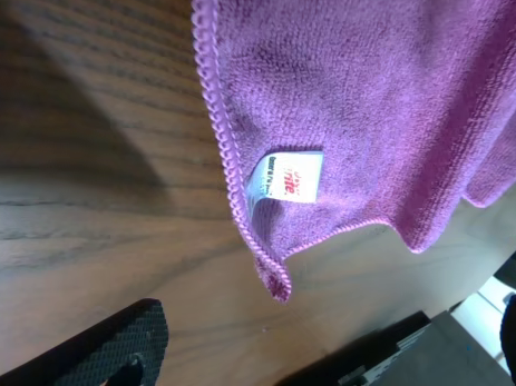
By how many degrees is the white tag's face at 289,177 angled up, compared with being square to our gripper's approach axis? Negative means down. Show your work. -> Normal (right, down, forward): [0.21, 0.60, -0.77]
Fingers: [0.17, -0.46, 0.87]
Result: -12
